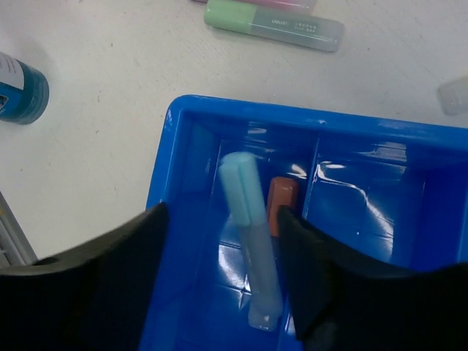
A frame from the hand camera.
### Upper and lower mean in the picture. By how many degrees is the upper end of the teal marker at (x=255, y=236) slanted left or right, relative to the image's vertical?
11° left

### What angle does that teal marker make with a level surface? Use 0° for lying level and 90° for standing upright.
15°

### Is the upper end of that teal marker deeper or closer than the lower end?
Closer

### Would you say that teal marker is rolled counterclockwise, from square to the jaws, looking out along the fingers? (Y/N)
Y

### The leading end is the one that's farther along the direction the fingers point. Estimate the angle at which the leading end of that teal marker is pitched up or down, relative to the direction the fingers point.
48° up

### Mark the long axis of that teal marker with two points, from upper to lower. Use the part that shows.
(x=237, y=152) and (x=274, y=330)

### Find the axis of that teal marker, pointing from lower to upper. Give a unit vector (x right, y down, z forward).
[-0.20, -0.97, -0.14]

